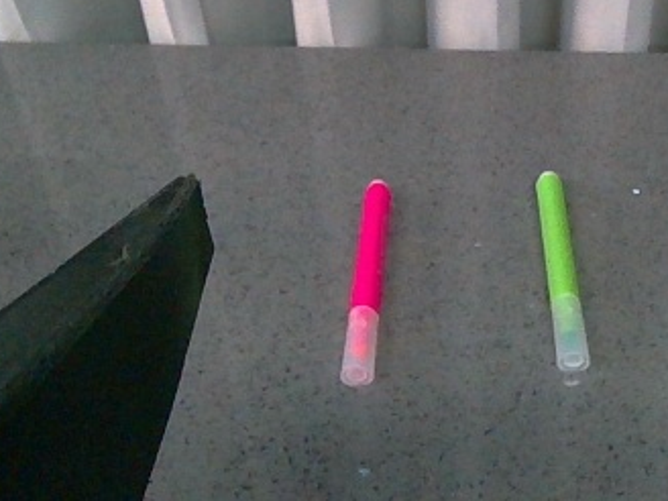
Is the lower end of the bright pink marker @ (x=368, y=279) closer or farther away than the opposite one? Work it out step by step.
Ends: lower (x=355, y=386); upper (x=379, y=180)
Axis, upper to lower (right, down, forward): (-0.11, 0.73, -0.68)
Result: Closer.
